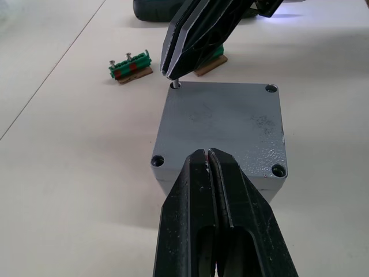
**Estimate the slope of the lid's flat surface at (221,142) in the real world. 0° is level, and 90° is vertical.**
5 degrees

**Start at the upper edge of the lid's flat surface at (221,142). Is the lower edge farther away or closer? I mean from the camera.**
closer

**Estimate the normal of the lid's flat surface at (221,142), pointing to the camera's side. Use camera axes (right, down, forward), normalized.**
(-0.04, -0.61, -0.79)

